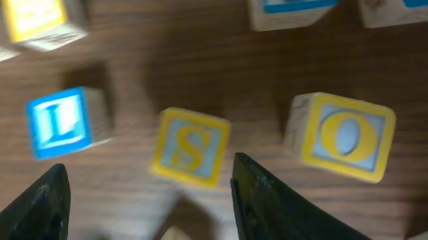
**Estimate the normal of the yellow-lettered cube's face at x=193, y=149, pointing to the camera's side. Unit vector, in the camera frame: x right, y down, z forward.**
(0.02, 0.03, -1.00)

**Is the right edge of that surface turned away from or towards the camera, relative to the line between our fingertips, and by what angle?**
13 deg towards

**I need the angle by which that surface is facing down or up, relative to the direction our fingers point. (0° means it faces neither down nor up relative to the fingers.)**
31 deg up

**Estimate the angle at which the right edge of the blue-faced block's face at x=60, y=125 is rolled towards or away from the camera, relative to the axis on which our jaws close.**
13 deg towards

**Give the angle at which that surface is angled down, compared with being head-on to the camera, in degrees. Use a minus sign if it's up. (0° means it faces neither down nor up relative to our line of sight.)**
3

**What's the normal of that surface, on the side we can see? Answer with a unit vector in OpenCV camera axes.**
(0.00, 0.03, -1.00)

